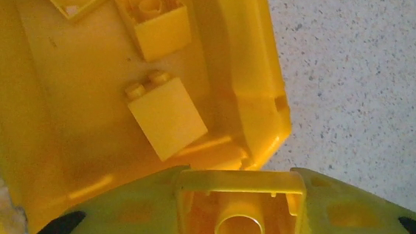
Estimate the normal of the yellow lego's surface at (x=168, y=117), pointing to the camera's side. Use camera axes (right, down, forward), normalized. [0.32, 0.16, -0.93]
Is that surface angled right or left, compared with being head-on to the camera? Right
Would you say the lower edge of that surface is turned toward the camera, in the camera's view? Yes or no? No
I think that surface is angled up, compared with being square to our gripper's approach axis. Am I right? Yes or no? Yes
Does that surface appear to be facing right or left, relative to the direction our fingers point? Right
